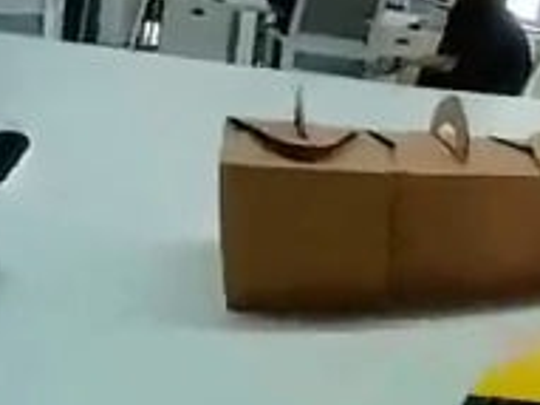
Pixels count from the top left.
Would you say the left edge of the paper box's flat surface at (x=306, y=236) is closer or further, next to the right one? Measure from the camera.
Closer.
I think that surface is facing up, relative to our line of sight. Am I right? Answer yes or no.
No.
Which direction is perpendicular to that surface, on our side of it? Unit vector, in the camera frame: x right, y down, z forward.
(0.08, 0.37, -0.93)
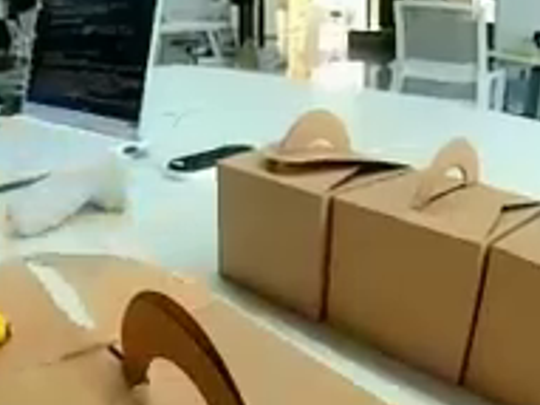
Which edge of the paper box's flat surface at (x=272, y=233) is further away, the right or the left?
The left edge.
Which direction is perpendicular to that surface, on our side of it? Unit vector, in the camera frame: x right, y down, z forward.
(-0.71, 0.23, -0.67)
